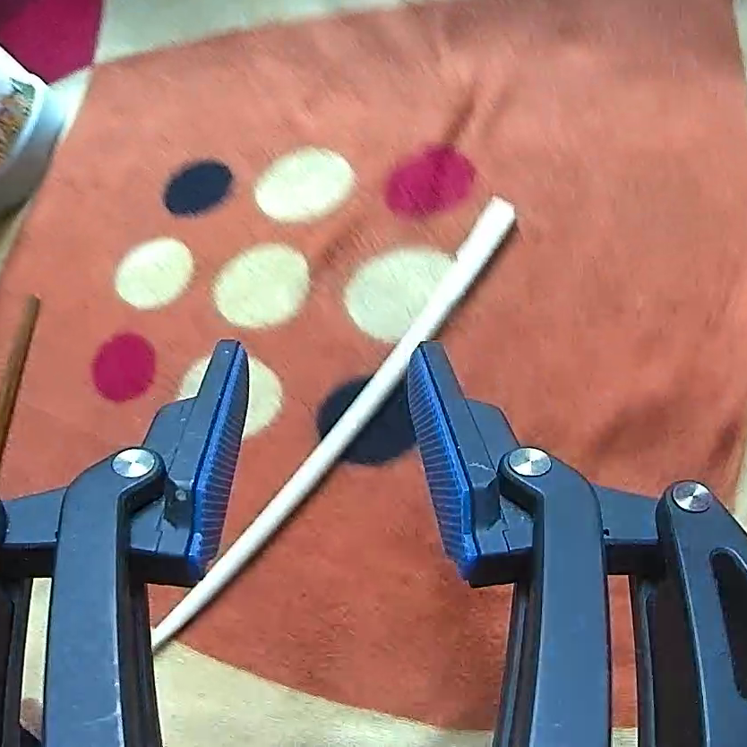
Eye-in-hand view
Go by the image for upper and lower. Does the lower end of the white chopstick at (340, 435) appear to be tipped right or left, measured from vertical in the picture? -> left
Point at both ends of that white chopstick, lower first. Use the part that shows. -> (151, 646) and (509, 203)
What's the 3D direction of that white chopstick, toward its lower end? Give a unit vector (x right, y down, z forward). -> x=-0.60, y=0.80, z=-0.01
